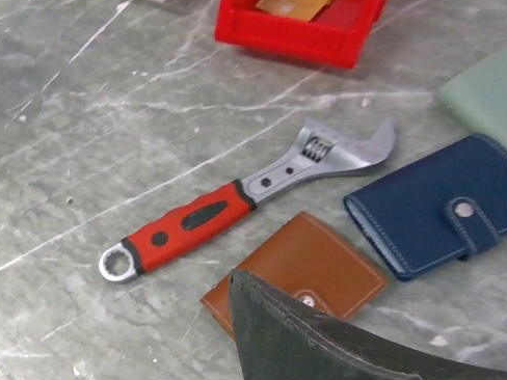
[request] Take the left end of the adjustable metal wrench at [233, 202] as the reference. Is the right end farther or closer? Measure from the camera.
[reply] Farther.
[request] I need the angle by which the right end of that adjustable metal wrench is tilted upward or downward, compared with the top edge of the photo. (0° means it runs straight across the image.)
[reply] Up by 29 degrees.
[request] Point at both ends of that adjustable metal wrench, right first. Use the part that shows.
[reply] [388, 115] and [102, 276]
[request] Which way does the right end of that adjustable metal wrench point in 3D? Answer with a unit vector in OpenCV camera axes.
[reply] [0.84, -0.49, 0.26]
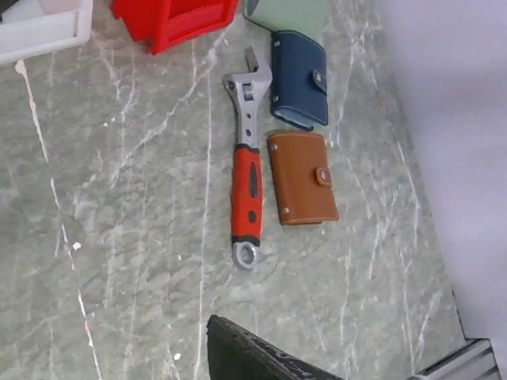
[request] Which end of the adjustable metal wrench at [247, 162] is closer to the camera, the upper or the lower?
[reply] Lower.
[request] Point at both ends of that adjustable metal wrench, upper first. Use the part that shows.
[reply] [247, 47] and [245, 269]
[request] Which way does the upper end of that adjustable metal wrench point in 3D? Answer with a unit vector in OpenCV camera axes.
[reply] [-0.02, -0.93, 0.36]
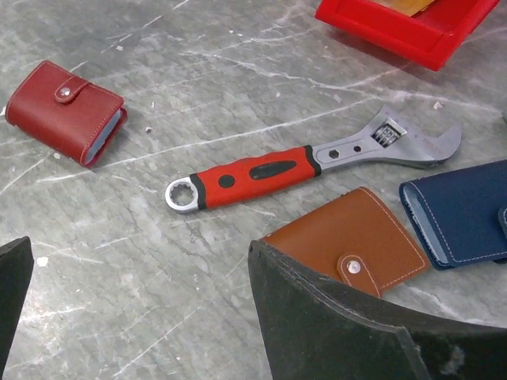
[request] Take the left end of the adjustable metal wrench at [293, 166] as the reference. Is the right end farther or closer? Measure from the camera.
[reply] Farther.
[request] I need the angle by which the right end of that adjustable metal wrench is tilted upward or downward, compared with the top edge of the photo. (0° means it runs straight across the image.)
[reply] Up by 16 degrees.
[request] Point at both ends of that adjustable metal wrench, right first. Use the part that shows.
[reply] [458, 118] and [166, 202]
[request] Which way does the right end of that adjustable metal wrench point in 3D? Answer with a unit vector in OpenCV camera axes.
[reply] [0.93, -0.27, 0.24]
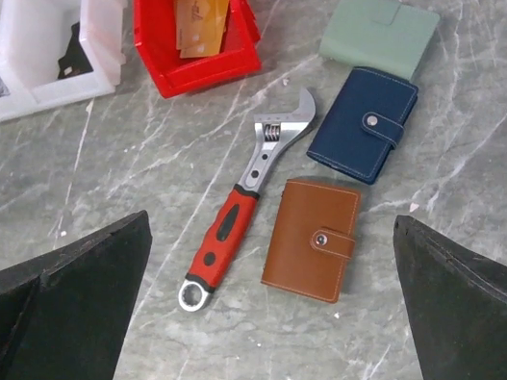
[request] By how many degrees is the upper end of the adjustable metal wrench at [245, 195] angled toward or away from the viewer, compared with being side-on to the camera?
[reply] Away by 4 degrees.
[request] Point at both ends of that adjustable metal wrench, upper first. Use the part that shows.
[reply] [300, 86] and [187, 311]
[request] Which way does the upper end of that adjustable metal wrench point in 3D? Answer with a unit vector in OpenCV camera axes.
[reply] [0.44, -0.89, 0.08]
